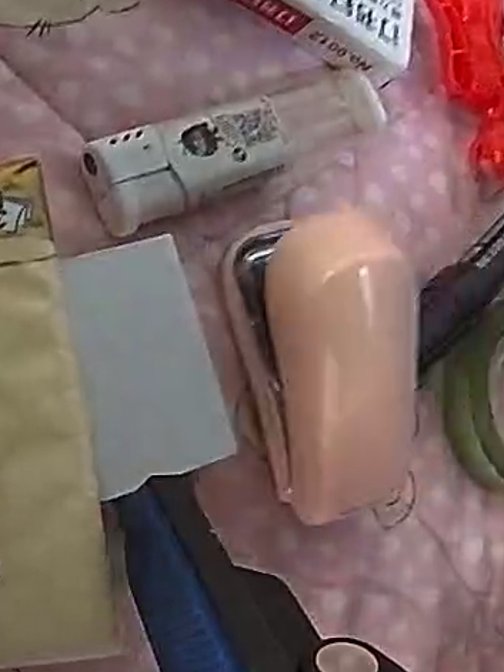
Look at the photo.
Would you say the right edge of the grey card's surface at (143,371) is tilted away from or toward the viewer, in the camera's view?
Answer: Away
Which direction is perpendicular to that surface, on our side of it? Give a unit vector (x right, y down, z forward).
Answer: x=0.57, y=-0.19, z=-0.80
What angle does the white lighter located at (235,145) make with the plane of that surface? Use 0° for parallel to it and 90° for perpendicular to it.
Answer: 1°
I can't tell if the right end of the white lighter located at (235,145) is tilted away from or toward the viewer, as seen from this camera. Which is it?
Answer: Away
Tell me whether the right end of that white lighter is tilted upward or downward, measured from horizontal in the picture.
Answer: Up
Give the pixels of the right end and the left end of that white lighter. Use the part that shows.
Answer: (376,90) and (93,200)
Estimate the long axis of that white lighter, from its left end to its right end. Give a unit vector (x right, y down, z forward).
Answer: x=0.70, y=-0.38, z=0.61
